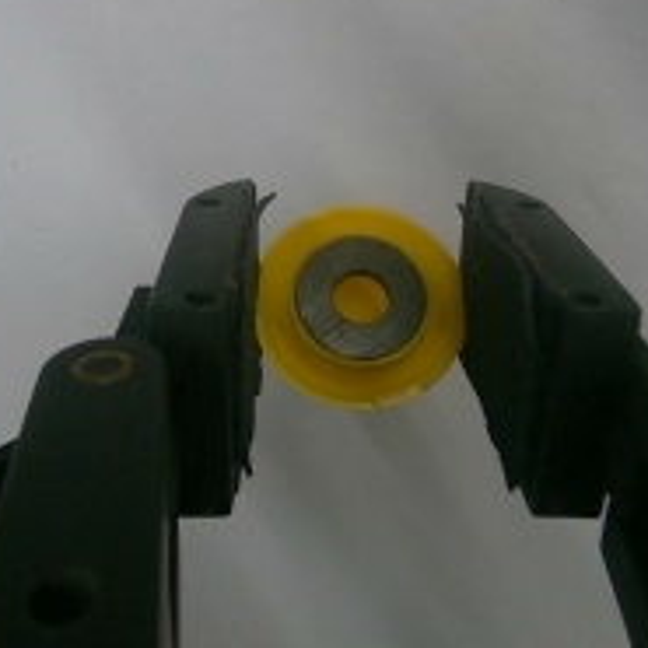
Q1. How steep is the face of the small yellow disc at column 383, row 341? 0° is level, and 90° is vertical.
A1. 6°

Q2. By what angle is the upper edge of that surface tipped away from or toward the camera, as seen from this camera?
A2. Toward the camera by 2°

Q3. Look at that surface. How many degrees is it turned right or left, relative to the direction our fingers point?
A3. Right by 5°

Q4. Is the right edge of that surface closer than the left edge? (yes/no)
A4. No

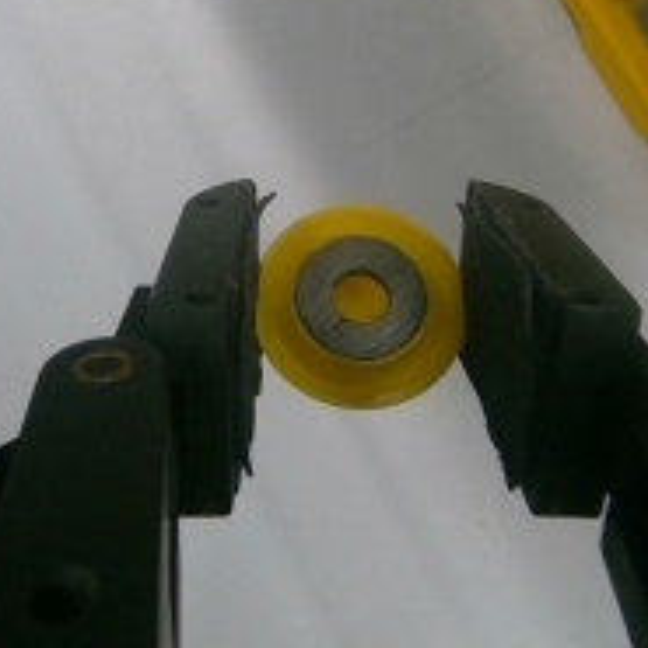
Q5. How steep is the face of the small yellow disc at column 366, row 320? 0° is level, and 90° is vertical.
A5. 7°

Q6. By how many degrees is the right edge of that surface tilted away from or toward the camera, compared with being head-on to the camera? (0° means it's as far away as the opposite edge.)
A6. Away from the camera by 4°

